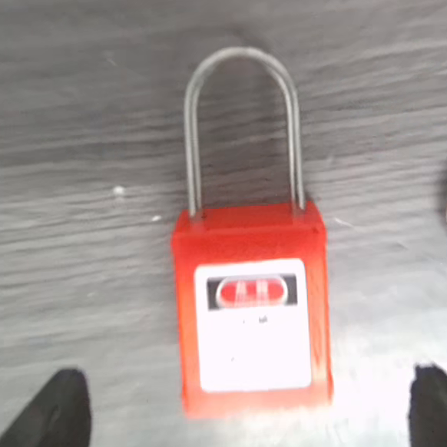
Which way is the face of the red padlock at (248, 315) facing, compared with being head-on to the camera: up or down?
down
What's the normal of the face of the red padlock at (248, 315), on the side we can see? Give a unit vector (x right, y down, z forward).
(-0.03, 0.31, -0.95)
